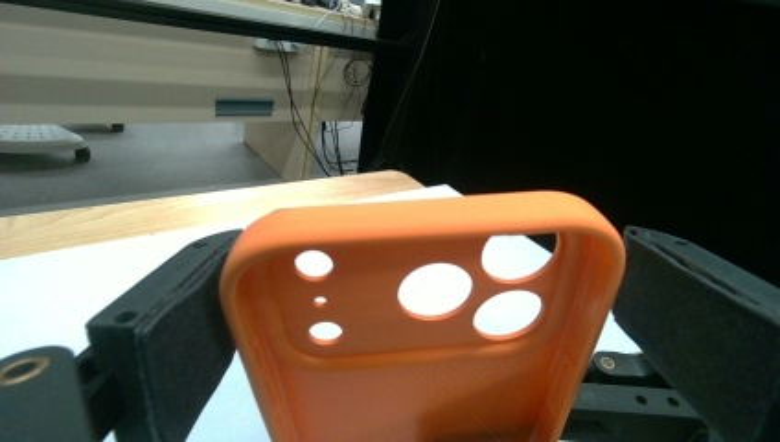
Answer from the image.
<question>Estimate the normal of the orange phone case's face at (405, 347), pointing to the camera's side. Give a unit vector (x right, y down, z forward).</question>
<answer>x=0.04, y=0.53, z=-0.85</answer>
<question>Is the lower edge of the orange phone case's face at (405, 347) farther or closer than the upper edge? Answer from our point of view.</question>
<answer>Farther</answer>
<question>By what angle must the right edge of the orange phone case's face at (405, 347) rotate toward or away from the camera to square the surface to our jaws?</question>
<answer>Turn it toward the camera by 3°</answer>
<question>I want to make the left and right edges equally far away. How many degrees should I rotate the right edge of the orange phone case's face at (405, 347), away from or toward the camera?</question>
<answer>Turn it toward the camera by 7°</answer>
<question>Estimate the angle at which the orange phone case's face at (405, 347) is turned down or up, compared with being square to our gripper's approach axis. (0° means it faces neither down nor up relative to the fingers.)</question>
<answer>Down by 15°</answer>
